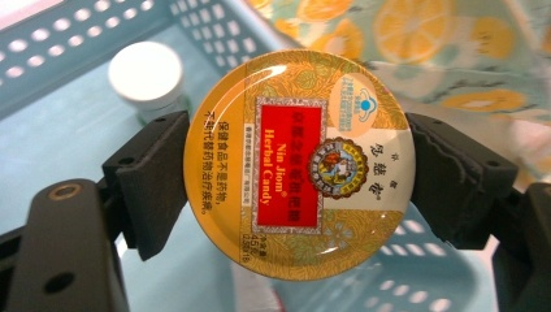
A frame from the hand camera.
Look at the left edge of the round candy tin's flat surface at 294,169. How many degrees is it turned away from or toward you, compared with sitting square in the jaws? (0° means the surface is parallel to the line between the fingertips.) toward by 1°
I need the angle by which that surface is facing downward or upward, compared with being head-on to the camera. down by 4°
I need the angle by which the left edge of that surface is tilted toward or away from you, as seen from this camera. toward by 4°
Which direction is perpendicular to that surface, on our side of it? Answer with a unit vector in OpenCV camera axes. [0.01, 0.03, -1.00]
